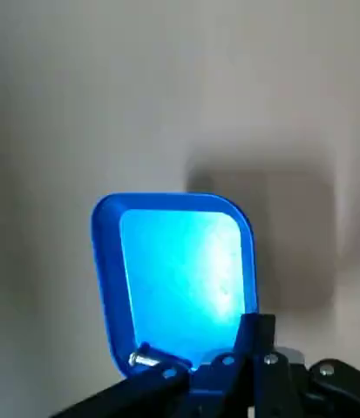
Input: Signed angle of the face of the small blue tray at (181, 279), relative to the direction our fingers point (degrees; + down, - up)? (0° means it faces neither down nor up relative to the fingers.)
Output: 4
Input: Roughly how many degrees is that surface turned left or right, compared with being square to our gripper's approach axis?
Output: left by 11°
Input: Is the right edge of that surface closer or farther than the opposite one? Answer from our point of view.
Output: closer
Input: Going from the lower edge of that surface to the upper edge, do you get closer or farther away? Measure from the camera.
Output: closer
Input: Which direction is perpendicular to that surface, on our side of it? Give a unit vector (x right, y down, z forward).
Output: (-0.45, 0.19, -0.87)
